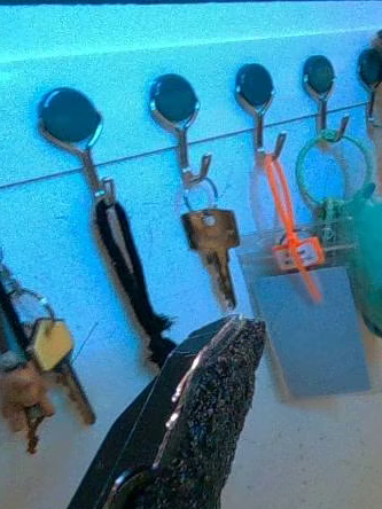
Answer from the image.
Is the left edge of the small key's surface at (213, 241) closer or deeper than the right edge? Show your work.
Normal (right, down, forward): x=0.20, y=0.40, z=-0.90
Result: closer
